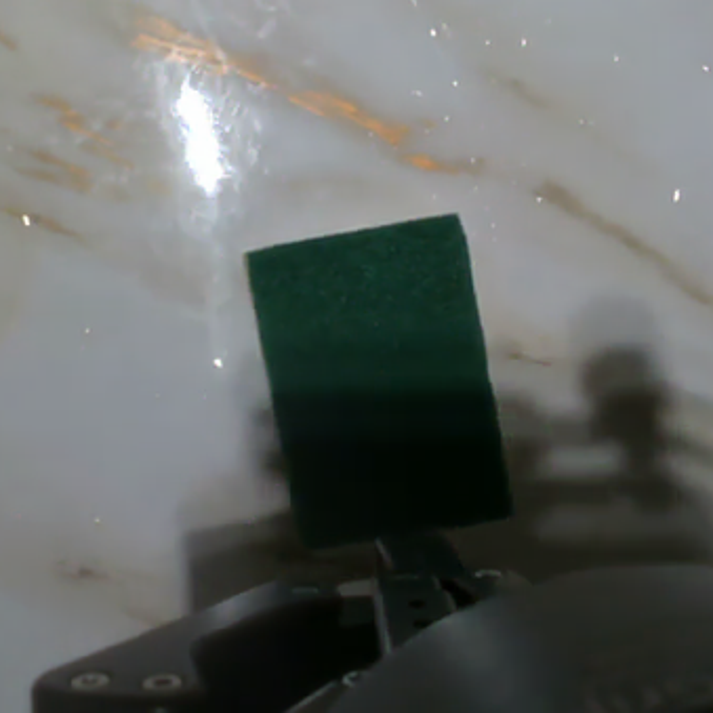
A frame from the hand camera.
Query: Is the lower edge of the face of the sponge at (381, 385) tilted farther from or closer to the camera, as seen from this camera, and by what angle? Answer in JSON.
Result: {"direction": "farther", "degrees": 8}
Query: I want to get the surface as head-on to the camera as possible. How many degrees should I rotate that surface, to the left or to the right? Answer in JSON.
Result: {"turn": "left", "degrees": 6}
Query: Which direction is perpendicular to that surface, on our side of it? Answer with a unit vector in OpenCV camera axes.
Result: x=0.09, y=0.10, z=-0.99
